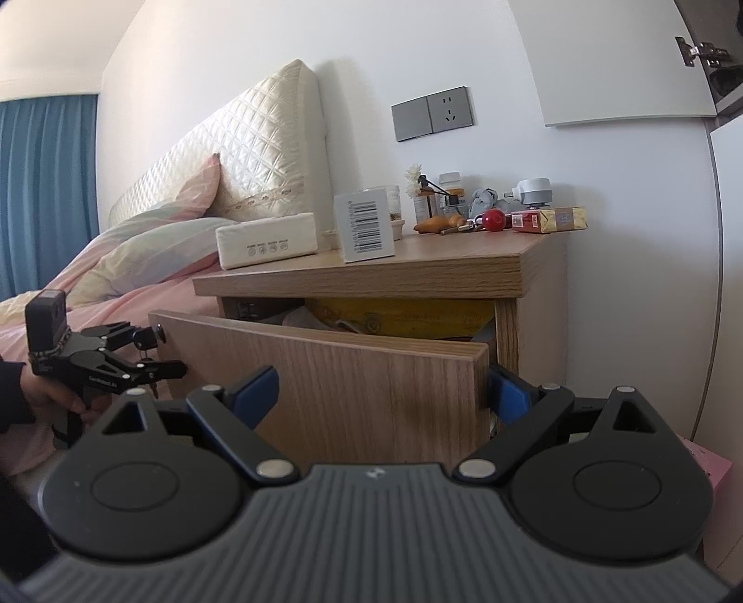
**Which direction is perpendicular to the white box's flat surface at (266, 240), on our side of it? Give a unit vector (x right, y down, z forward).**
(0.27, 0.12, -0.95)

